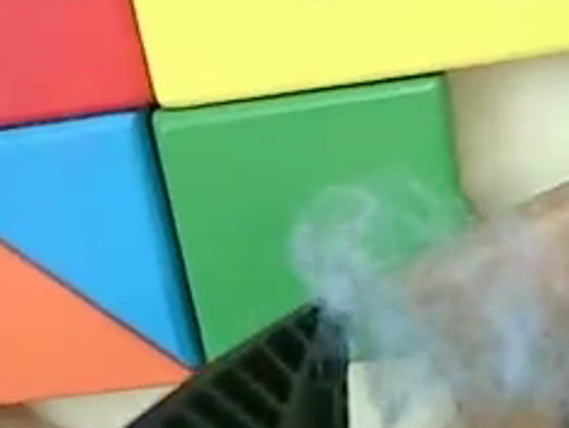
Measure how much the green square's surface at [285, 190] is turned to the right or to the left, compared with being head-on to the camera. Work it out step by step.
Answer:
Normal (right, down, forward): (-0.20, 0.36, -0.91)
Result: 12 deg left
